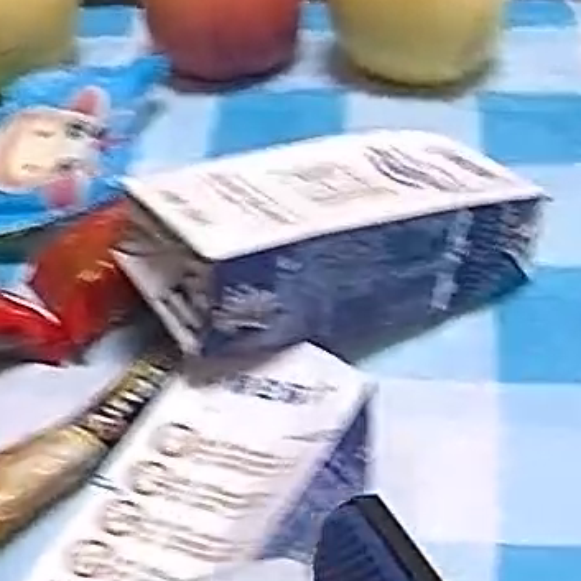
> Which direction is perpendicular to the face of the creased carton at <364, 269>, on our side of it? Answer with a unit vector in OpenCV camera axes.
x=0.56, y=0.45, z=-0.69
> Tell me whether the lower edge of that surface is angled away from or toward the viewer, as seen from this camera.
away from the viewer
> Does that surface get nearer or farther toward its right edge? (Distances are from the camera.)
farther
